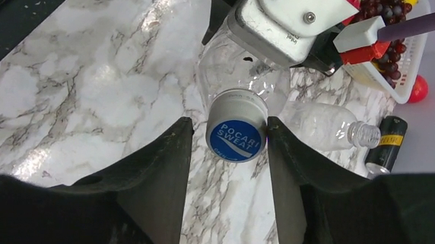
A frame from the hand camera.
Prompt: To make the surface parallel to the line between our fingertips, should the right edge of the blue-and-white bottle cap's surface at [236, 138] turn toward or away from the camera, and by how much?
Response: turn it away from the camera by 8°

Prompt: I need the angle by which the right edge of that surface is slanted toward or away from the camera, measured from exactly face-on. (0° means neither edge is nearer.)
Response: toward by 11°

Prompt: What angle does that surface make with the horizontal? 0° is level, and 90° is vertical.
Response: 51°

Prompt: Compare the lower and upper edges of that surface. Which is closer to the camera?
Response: upper

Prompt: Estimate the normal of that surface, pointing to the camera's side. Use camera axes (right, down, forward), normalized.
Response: [-0.20, 0.57, -0.79]

